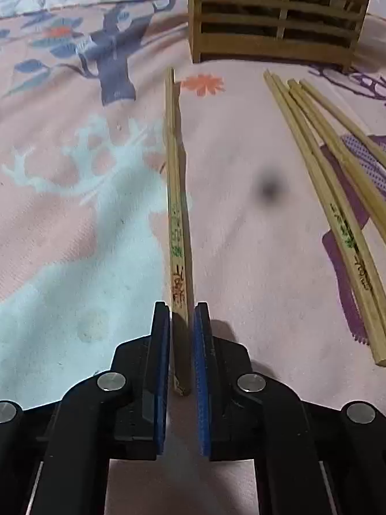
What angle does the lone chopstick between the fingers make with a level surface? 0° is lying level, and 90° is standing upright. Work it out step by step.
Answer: Ends: upper 170,68; lower 186,395
Axis, lower to upper (right, down, forward): [-0.06, -0.85, 0.52]
Up: [0.05, -0.52, -0.85]
Result: 0°
